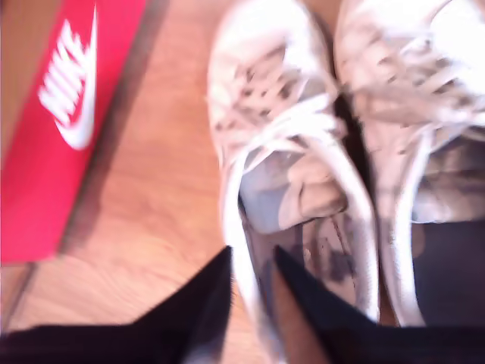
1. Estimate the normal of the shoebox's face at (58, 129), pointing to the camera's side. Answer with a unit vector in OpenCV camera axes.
[0.88, 0.34, -0.32]
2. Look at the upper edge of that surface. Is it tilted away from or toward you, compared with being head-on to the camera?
toward me
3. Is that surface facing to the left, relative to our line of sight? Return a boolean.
false
